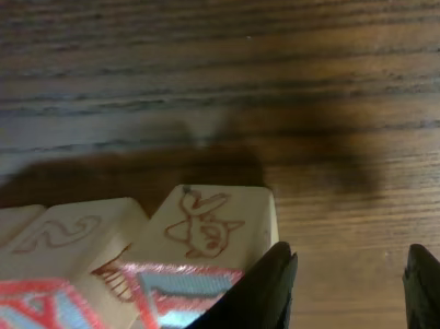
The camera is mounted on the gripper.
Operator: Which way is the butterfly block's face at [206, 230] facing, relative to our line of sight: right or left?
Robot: Left.
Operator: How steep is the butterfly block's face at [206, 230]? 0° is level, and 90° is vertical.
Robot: 84°.
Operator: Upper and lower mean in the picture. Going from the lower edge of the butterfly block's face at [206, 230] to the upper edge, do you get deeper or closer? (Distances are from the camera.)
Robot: Deeper.
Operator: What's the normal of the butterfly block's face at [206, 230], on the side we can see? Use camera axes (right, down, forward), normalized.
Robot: (-0.22, -0.79, -0.57)
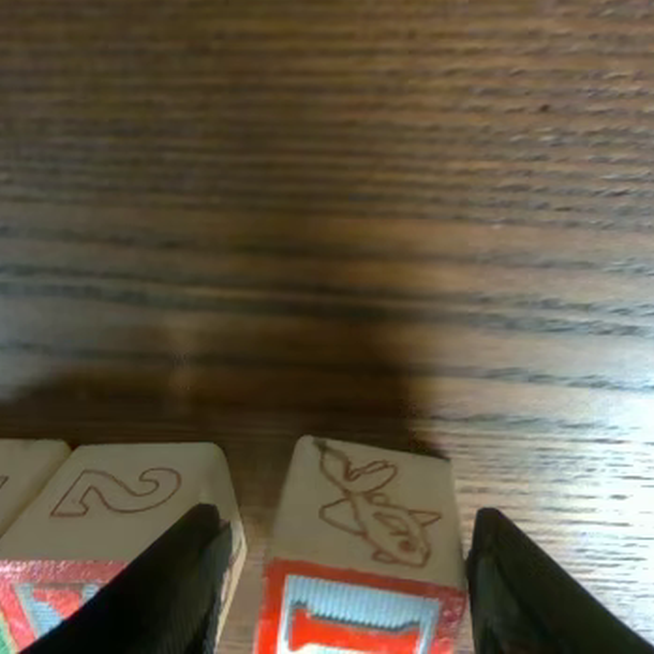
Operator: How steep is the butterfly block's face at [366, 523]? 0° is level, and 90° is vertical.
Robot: 89°.
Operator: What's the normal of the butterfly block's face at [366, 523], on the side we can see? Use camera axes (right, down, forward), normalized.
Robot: (0.08, -0.91, -0.40)
